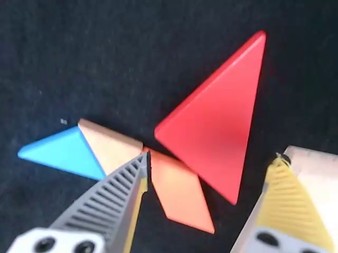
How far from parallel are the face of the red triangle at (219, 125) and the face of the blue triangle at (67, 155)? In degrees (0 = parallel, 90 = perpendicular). 1°
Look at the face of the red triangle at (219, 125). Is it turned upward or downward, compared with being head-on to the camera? down
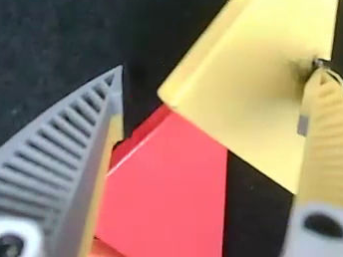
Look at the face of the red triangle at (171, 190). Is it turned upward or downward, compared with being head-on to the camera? down
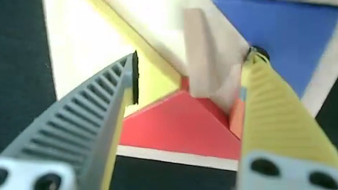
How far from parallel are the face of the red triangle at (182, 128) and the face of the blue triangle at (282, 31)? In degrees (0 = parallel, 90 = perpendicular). 1°
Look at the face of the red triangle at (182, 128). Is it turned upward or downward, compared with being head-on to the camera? down
